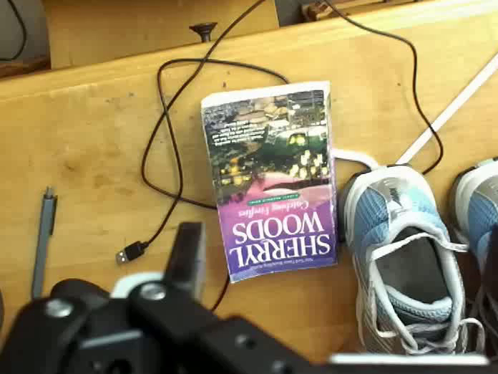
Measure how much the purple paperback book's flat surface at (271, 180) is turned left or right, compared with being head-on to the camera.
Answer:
8° right.
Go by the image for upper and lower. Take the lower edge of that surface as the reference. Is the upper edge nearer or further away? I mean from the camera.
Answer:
Nearer.
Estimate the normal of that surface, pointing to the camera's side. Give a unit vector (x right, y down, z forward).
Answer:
[0.09, 0.37, -0.93]
